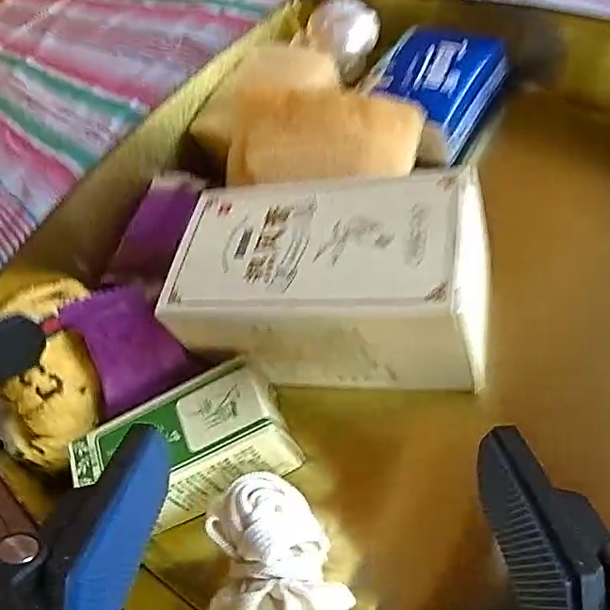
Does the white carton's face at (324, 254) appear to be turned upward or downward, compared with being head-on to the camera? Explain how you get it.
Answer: Normal (right, down, forward): (-0.34, -0.53, -0.78)
Result: Up.
